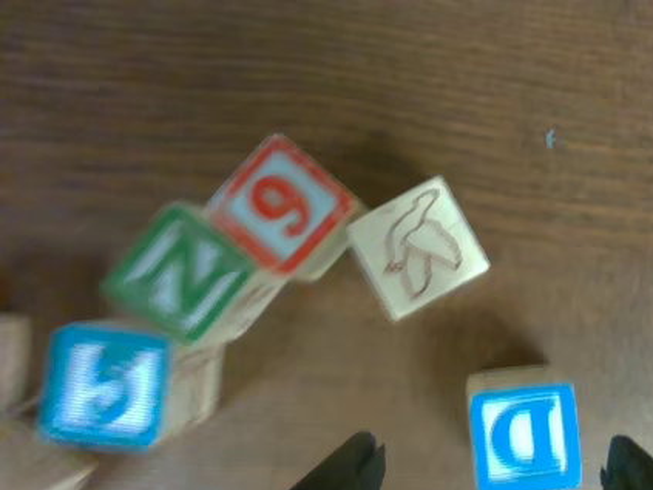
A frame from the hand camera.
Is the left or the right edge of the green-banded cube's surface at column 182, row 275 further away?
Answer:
The left edge.
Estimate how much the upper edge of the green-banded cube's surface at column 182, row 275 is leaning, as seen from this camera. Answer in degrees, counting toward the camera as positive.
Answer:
-1
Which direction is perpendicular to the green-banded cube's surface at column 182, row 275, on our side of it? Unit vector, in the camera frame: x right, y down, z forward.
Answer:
[-0.25, -0.07, -0.97]
